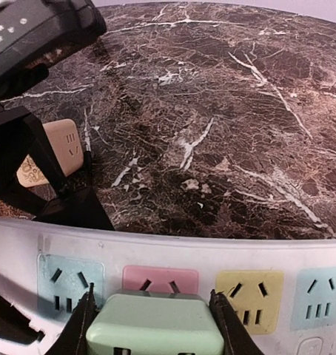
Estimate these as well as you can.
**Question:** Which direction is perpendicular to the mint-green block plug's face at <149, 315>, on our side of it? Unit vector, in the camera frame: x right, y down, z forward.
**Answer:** [0.07, -1.00, 0.06]

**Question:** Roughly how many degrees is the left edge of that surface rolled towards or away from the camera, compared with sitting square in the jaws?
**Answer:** 4° towards

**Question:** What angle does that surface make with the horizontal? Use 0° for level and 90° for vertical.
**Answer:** 66°

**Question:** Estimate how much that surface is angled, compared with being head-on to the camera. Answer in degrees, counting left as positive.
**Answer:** -7

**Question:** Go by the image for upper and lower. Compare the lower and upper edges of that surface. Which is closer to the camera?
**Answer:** lower

